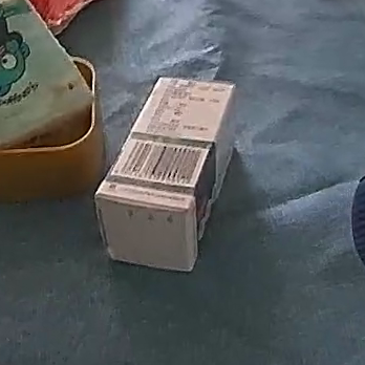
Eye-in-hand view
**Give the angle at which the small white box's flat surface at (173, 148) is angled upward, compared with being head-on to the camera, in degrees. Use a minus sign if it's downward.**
48

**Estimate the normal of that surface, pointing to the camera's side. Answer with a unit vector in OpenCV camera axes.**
x=-0.04, y=-0.70, z=-0.71

